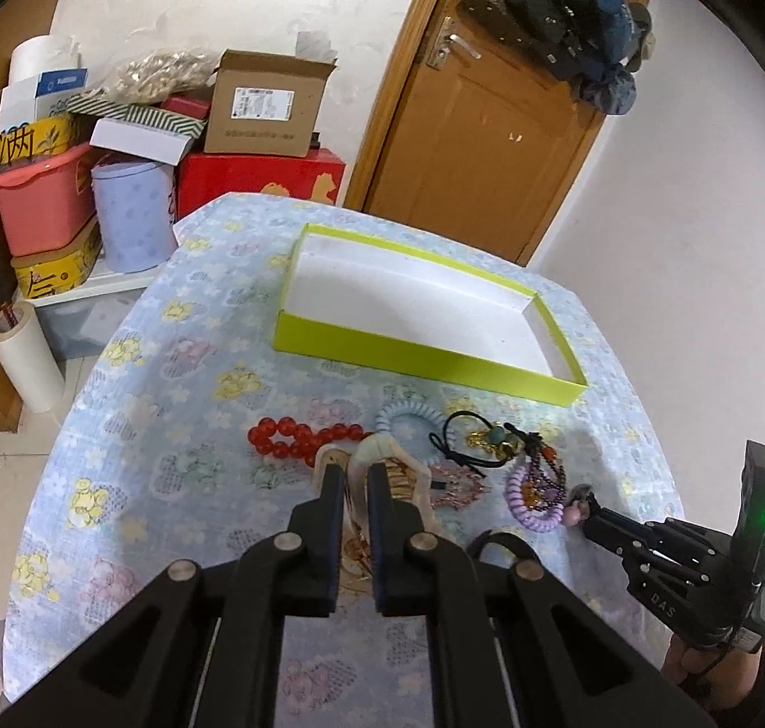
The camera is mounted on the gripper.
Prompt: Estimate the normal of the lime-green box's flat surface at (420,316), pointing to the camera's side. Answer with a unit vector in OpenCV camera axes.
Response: [0.32, -0.67, -0.68]

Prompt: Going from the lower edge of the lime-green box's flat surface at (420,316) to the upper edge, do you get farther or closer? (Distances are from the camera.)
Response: farther

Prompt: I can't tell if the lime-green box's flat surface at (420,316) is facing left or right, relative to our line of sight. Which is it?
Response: right

